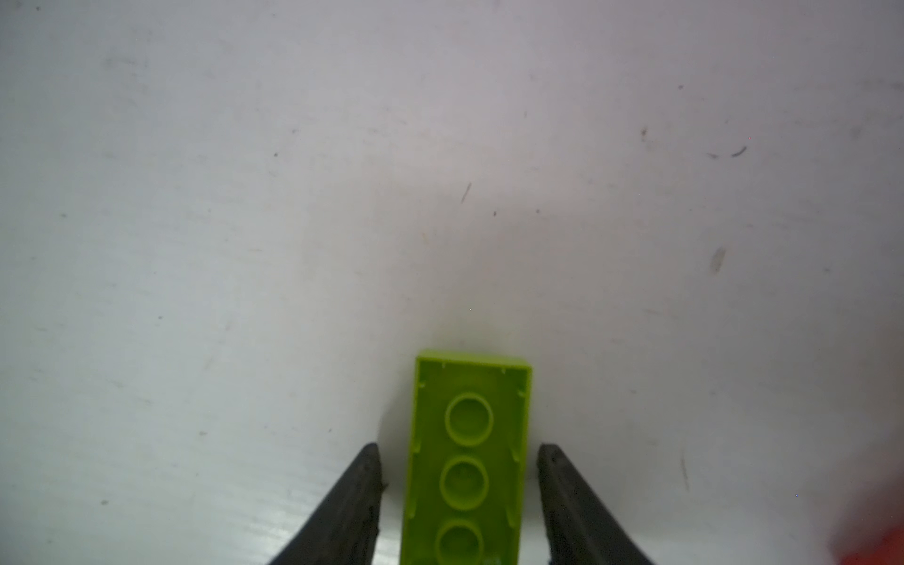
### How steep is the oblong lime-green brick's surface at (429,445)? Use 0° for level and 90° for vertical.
1 degree

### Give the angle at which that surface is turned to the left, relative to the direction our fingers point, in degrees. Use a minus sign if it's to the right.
-1

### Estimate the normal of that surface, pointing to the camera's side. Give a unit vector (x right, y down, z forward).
x=0.01, y=-0.02, z=-1.00

